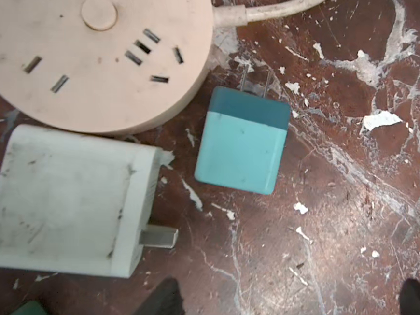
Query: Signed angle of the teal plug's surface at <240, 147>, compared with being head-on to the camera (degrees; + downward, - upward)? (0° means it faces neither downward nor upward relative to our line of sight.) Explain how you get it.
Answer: Normal (right, down, forward): [-0.01, 0.05, -1.00]
Result: 1
